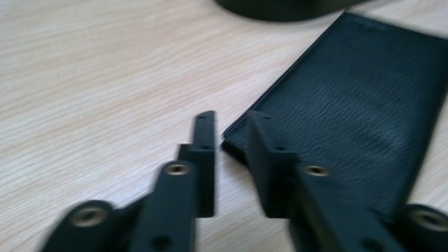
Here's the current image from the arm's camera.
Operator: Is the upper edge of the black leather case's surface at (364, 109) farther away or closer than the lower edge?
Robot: Farther away.
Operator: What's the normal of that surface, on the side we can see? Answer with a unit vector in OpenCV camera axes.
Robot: x=-0.05, y=-0.60, z=-0.80
